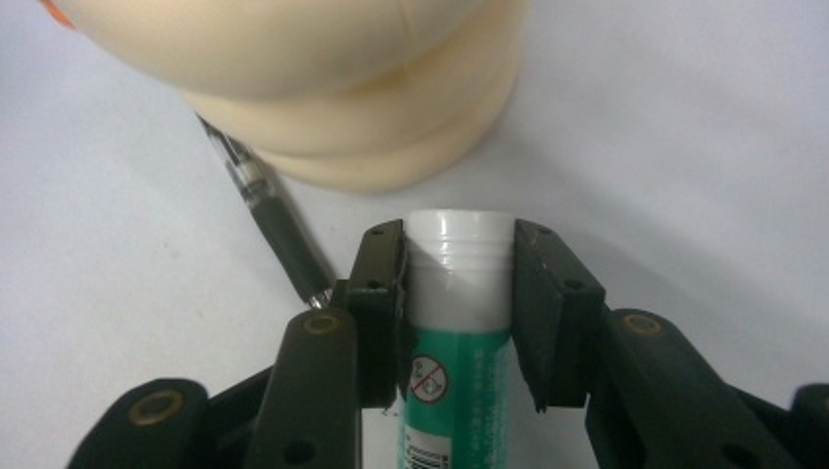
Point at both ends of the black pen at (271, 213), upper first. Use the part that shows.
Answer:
(212, 112) and (325, 305)
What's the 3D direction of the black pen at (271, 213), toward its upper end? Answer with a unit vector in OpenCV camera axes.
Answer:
x=-0.55, y=-0.80, z=0.23
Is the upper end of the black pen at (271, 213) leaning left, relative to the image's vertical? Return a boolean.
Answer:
true
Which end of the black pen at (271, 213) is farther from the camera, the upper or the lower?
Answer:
the upper end
